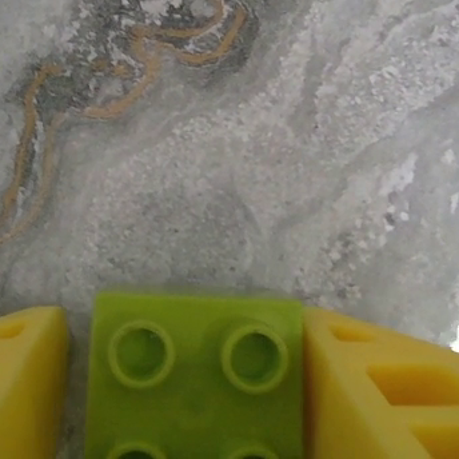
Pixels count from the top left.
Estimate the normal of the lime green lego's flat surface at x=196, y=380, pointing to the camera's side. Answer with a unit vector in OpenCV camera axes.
[0.07, -0.03, -1.00]
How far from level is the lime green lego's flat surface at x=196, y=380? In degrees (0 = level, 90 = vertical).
3°.
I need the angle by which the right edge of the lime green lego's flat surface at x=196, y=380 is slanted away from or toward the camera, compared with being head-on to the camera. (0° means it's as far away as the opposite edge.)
Away by 1°.
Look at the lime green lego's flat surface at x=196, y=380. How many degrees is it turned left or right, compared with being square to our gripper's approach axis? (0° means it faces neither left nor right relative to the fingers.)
Left by 2°.
